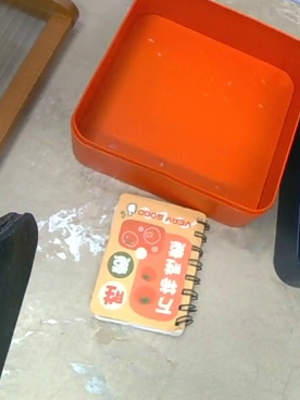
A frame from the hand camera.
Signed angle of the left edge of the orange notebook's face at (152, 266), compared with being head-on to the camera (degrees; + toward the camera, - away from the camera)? 4
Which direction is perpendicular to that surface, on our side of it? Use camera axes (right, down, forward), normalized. x=0.07, y=-0.25, z=-0.97
